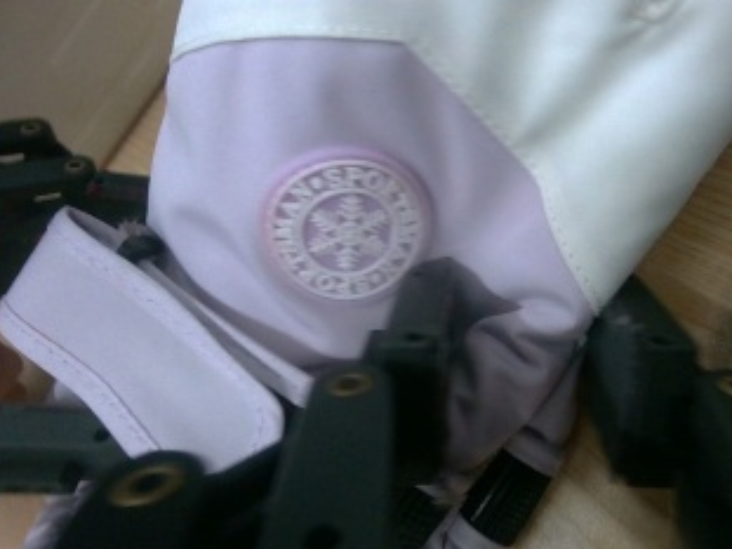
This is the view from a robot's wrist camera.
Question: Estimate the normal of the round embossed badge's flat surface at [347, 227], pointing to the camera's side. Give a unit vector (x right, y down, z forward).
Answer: [-0.20, 0.36, -0.91]

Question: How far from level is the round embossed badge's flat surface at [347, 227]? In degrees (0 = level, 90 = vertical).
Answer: 47 degrees

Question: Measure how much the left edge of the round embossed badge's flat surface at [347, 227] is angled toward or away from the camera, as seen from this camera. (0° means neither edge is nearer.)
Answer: away by 14 degrees

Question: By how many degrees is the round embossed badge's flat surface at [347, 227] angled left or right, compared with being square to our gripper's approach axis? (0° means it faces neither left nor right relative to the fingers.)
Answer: left by 2 degrees

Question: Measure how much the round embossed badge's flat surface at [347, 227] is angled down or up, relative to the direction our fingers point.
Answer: down by 4 degrees

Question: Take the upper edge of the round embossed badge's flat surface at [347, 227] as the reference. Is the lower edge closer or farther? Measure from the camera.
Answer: farther

